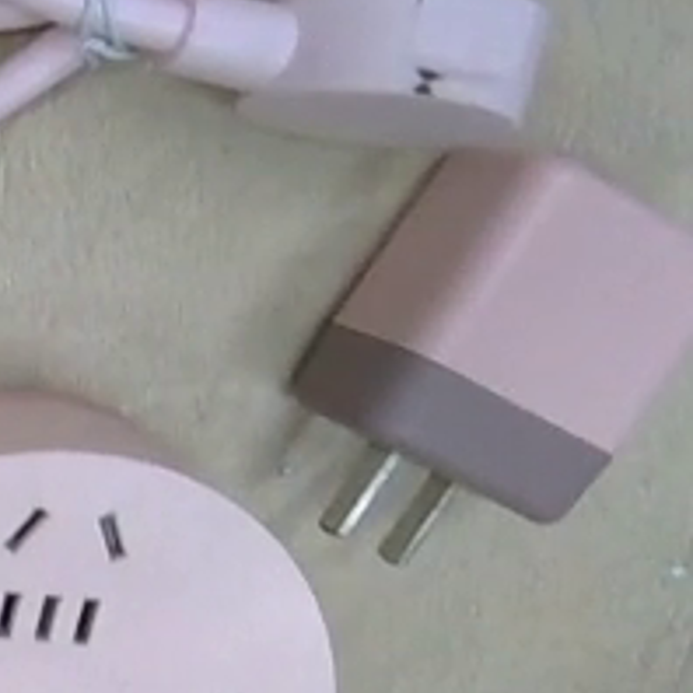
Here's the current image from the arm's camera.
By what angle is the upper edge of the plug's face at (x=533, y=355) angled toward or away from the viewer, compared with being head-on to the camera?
14° toward the viewer
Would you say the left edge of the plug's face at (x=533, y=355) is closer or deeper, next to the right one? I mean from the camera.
closer
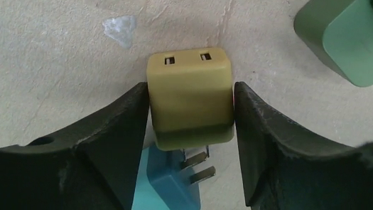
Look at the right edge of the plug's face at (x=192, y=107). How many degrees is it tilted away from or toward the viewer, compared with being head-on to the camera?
3° away from the viewer
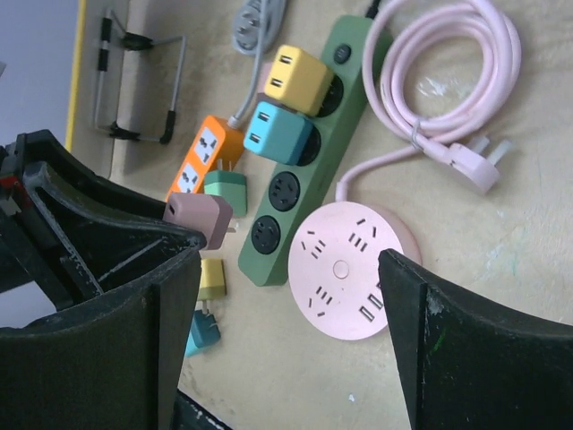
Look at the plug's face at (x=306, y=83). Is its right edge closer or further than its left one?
further
